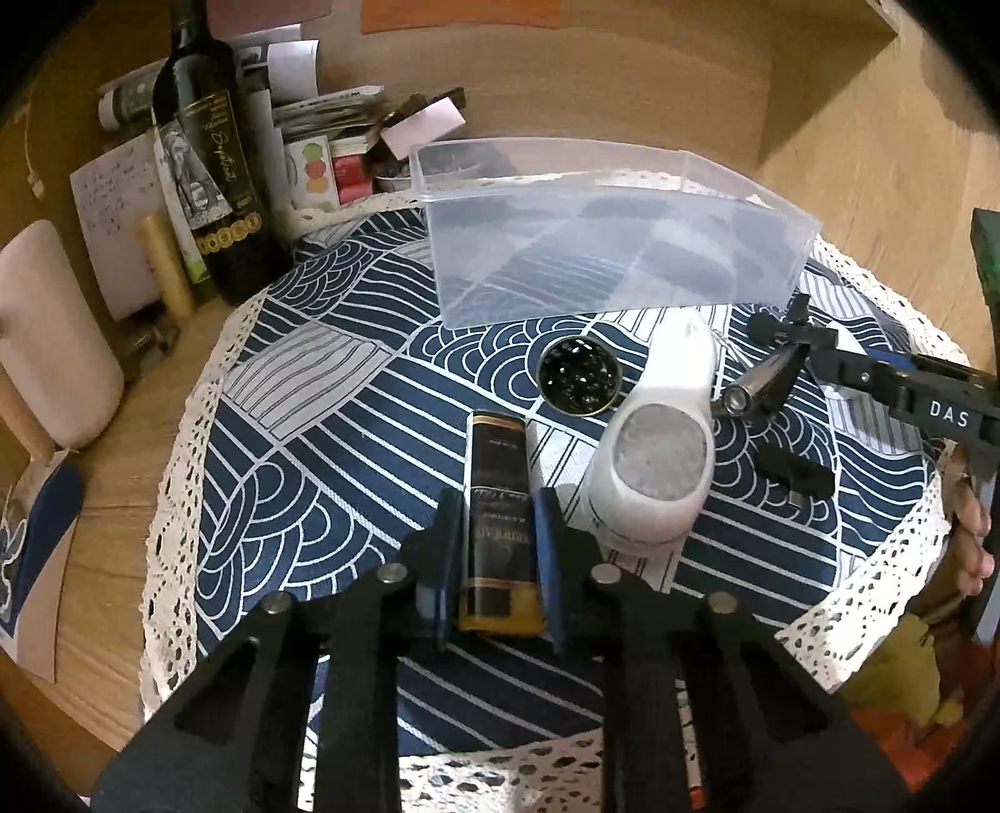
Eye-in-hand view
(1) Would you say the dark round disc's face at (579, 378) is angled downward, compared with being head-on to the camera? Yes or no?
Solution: Yes
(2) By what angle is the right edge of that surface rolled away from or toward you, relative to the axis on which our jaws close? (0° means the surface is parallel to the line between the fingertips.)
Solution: Toward by 10°
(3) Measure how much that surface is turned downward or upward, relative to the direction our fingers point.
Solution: Down by 11°
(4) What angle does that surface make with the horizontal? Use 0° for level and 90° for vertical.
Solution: 70°
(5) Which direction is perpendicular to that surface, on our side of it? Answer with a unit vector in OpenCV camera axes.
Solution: x=-0.16, y=0.44, z=-0.89
